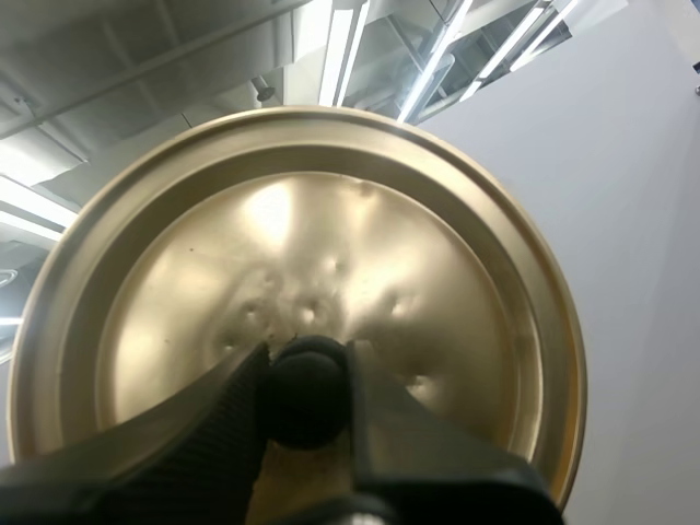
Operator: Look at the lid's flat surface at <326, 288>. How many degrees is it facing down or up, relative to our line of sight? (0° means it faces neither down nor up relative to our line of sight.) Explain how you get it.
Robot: Normal (right, down, forward): (0.06, -0.12, -0.99)
Result: up by 4 degrees
